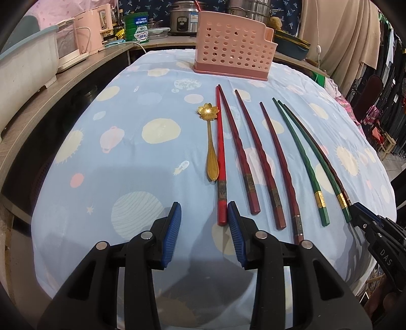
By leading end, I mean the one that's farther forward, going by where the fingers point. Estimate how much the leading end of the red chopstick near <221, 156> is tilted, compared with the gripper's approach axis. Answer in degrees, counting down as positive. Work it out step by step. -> Ends: upper <217, 86>; lower <222, 226>
Axis, lower to upper (right, down, forward): [0.04, -0.80, 0.60]
Fingers: [-0.01, -0.27, 0.96]
Result: -38
